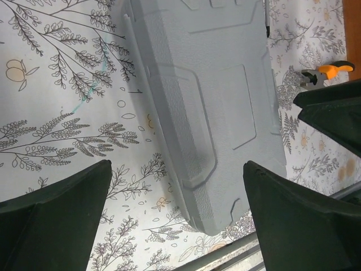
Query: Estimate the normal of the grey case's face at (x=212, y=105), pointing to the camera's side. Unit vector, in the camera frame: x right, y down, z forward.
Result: [0.54, 0.08, -0.84]
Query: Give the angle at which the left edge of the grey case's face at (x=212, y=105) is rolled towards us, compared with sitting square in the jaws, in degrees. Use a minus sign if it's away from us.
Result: 32
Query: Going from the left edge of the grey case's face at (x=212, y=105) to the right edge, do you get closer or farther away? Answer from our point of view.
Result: Farther away.
